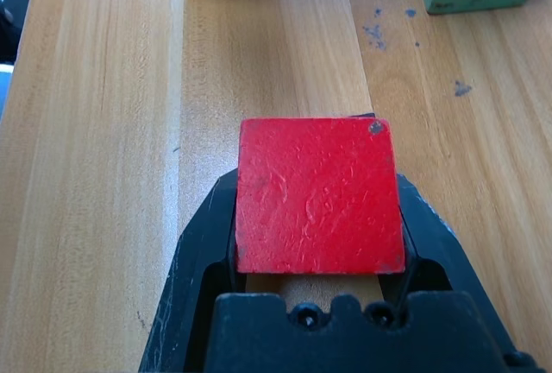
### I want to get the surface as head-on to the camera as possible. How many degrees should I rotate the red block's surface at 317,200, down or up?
Turn it down by 16 deg

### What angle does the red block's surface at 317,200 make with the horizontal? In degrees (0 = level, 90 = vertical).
6 deg

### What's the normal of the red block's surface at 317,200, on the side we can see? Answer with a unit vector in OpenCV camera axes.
x=-0.05, y=-0.32, z=-0.95

